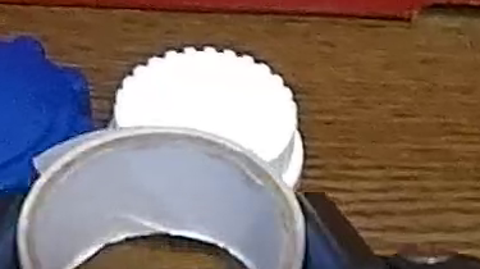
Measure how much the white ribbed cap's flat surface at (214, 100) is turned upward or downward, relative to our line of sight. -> Up by 46 degrees.
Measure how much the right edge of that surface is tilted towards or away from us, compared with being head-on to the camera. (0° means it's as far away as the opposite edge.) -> Away by 5 degrees.
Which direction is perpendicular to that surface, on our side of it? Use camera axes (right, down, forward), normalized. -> x=0.08, y=-0.70, z=-0.71
